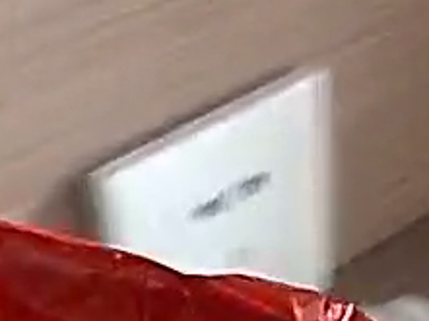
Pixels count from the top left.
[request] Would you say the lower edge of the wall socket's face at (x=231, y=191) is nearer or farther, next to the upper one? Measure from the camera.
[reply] farther
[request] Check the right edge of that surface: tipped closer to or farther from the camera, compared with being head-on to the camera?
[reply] farther
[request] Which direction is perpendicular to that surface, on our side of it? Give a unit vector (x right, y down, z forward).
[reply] x=0.68, y=0.29, z=-0.68
